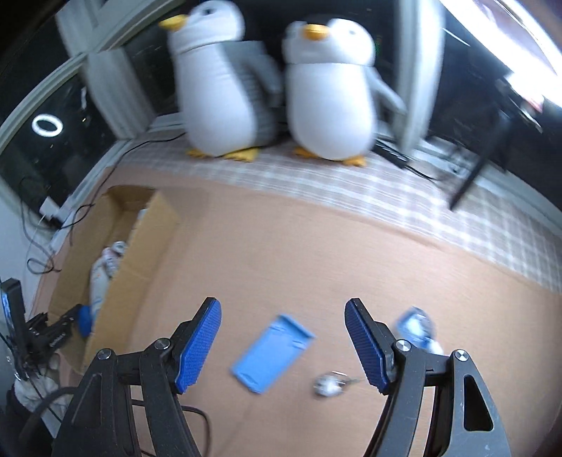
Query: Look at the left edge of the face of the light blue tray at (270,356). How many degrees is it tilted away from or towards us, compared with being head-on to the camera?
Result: away by 11°
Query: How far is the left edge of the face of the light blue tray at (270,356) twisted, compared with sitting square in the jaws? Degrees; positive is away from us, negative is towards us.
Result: 8
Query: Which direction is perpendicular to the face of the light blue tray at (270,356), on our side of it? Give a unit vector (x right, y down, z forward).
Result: x=-0.14, y=-0.55, z=-0.82
